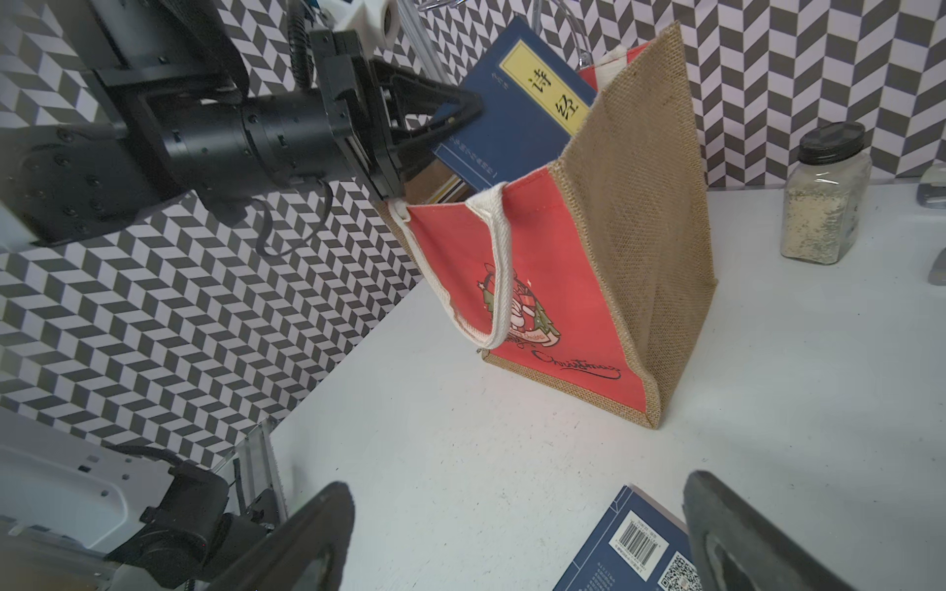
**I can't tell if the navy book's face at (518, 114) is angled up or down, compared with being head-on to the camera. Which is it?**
up

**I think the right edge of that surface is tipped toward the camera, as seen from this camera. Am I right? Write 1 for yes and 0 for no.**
0

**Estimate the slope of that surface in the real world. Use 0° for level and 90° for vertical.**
61°

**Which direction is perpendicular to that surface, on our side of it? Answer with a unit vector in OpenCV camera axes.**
(0.17, -0.07, -0.98)

